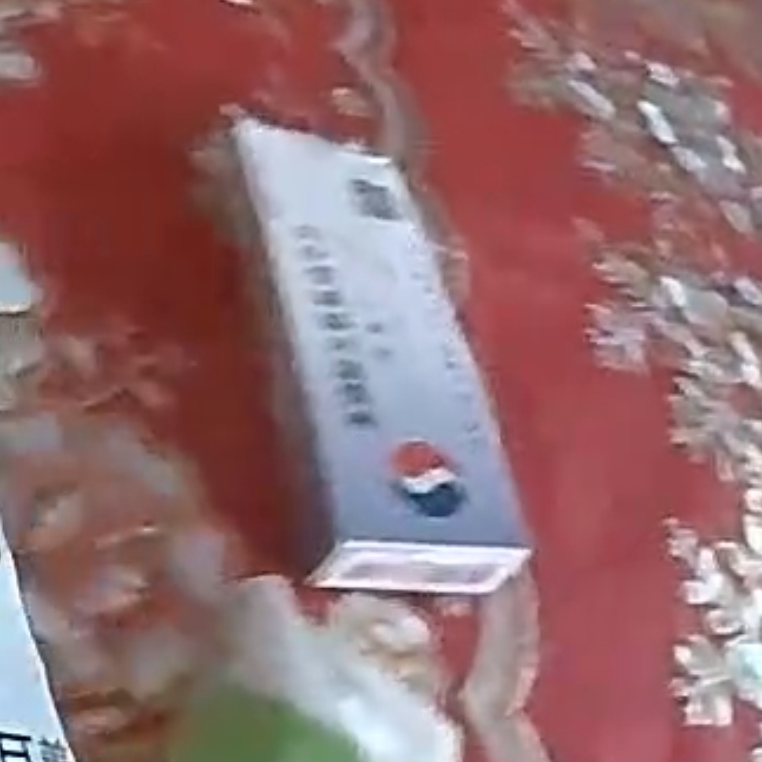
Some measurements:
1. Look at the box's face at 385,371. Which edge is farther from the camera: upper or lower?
the upper edge
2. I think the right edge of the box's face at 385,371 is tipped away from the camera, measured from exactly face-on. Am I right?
yes
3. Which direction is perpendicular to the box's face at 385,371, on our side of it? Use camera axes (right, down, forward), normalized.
(0.49, -0.57, -0.66)
